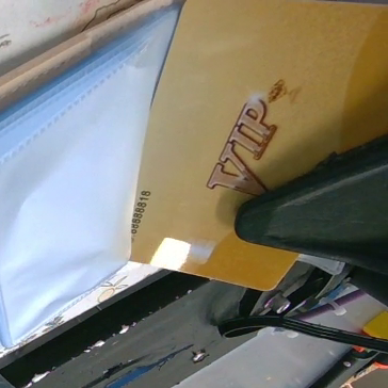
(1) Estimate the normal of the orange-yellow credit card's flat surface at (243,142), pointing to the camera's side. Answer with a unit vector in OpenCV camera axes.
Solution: [0.03, 0.54, -0.84]
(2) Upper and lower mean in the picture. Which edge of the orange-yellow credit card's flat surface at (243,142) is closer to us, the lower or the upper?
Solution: upper
